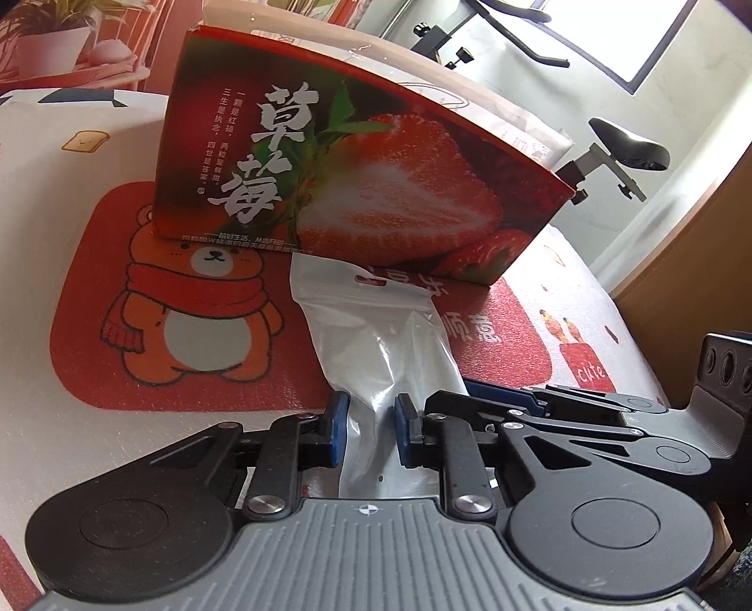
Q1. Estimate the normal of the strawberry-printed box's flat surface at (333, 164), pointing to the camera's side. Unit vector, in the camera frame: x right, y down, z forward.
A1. [0.29, 0.77, -0.57]

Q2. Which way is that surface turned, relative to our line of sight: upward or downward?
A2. Down

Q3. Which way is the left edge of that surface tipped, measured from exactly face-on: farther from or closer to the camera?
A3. Closer

